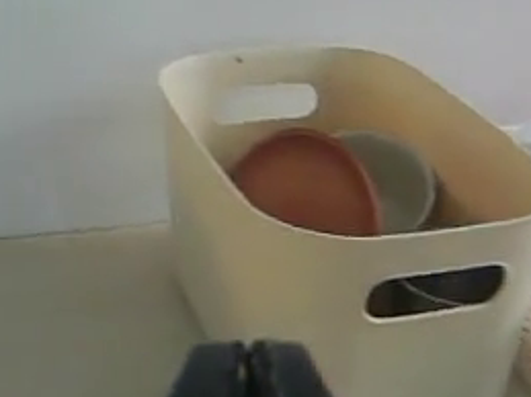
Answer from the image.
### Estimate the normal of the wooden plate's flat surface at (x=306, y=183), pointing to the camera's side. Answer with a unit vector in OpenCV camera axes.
x=-0.68, y=-0.14, z=-0.72

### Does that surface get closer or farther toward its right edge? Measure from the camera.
Closer.

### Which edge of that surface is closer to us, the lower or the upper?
The lower edge.

